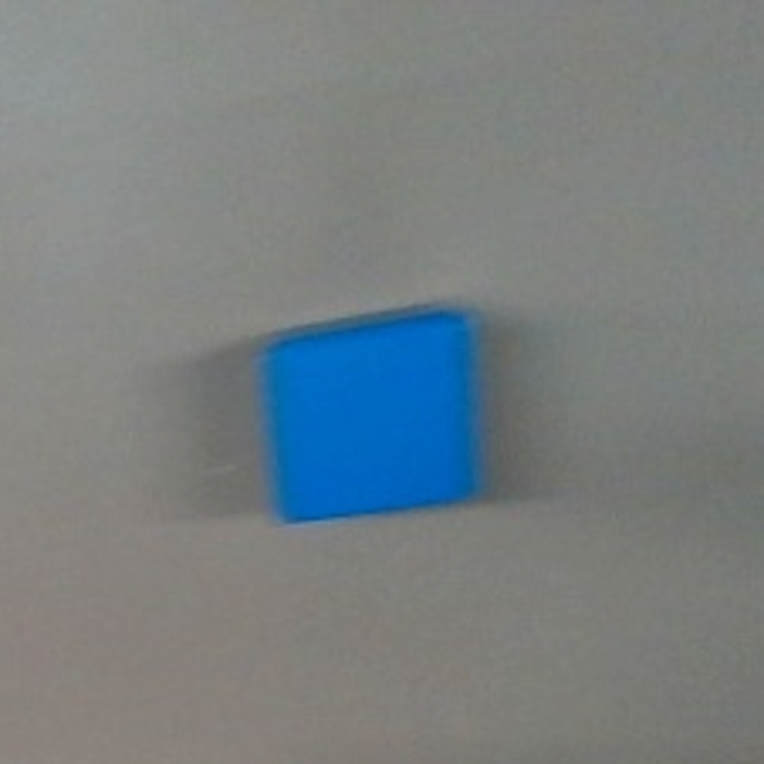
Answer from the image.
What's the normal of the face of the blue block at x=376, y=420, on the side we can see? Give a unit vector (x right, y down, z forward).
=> (0.01, 0.09, -1.00)
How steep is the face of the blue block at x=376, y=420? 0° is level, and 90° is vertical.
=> 1°
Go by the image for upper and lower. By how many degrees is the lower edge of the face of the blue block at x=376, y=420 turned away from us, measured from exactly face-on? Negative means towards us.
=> 6
